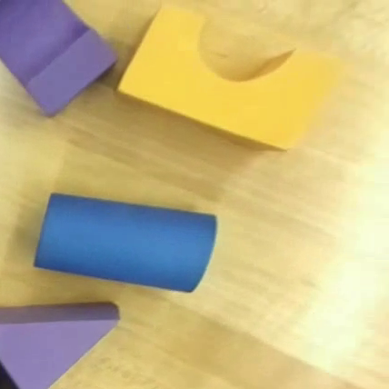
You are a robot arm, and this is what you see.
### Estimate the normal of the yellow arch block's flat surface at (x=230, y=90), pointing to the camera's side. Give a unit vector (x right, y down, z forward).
x=0.23, y=0.02, z=-0.97

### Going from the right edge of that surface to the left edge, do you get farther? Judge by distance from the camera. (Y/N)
N

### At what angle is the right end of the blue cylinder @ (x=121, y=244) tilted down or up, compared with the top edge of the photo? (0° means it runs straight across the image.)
9 deg down.

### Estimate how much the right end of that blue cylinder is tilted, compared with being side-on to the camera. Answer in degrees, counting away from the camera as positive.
6

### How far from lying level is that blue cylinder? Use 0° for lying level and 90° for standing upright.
1 deg.

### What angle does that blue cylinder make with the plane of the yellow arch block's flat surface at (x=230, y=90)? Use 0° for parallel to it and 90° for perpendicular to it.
3 deg.

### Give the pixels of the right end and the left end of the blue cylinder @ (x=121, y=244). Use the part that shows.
(x=210, y=258) and (x=40, y=232)

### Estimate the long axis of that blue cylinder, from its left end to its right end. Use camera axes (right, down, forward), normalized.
x=0.97, y=0.19, z=0.17

